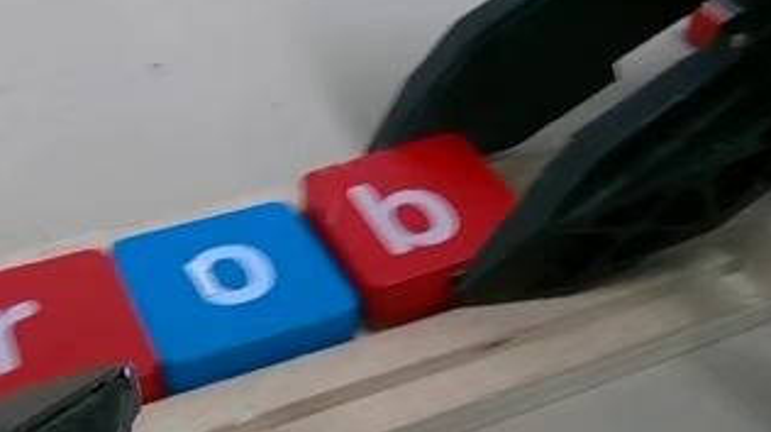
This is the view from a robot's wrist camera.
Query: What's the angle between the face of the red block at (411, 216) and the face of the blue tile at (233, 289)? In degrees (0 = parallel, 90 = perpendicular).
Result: 4 degrees.
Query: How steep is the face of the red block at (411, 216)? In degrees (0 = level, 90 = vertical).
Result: 5 degrees.
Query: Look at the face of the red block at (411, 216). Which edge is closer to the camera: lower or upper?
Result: Lower.
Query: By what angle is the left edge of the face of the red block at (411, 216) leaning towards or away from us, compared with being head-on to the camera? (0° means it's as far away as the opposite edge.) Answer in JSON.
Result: {"direction": "towards", "degrees": 3}
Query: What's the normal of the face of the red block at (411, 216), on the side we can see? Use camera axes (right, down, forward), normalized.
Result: x=0.02, y=-0.76, z=-0.65
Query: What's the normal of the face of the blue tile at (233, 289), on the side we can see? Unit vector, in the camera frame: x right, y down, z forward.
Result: x=0.05, y=-0.80, z=-0.59
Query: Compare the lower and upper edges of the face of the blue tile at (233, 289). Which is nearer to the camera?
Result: Lower.
